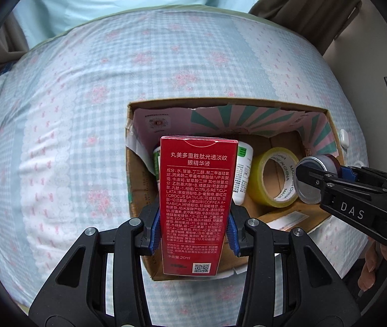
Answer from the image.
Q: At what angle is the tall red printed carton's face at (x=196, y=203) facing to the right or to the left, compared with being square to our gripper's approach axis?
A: 1° left
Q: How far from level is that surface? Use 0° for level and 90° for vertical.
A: 22°
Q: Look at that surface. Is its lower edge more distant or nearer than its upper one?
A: more distant
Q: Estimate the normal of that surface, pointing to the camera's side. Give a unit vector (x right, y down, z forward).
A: [-0.01, 0.18, -0.98]
